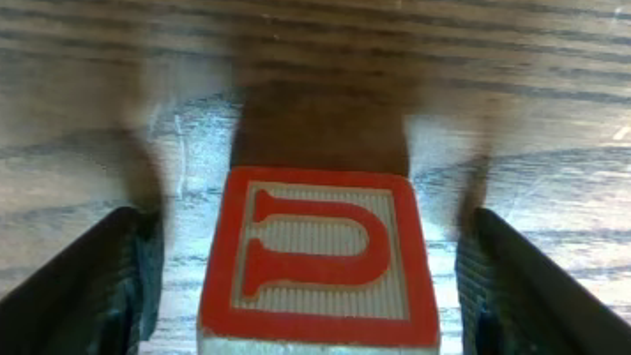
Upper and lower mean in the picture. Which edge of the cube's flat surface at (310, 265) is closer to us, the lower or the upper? lower
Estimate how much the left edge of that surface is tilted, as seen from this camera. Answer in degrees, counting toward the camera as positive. 4
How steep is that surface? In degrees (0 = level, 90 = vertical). 83°
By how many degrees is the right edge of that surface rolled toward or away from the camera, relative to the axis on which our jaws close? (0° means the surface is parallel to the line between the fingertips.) 1° away
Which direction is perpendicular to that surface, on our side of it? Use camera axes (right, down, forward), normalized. x=0.06, y=-0.66, z=-0.75
